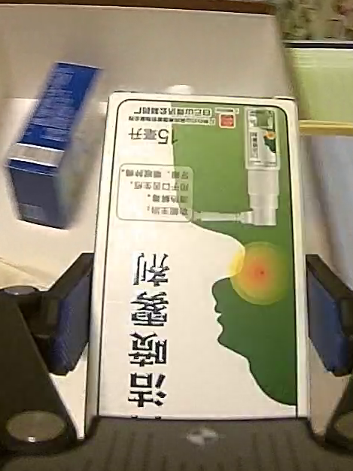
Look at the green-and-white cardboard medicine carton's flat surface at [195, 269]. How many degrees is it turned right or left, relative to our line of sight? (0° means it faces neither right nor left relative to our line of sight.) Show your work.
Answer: Normal (right, down, forward): x=0.03, y=-0.27, z=-0.96
Result: 4 degrees right
